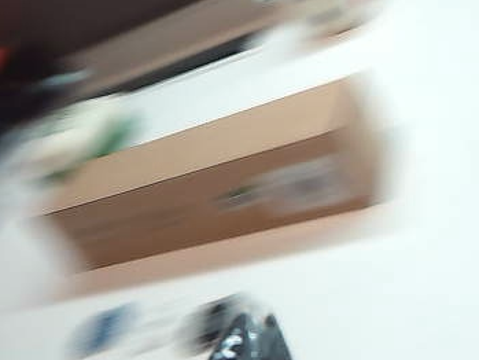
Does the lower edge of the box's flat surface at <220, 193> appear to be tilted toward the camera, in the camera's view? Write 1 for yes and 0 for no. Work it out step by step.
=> Normal (right, down, forward): (-0.33, 0.65, -0.69)
Result: 0
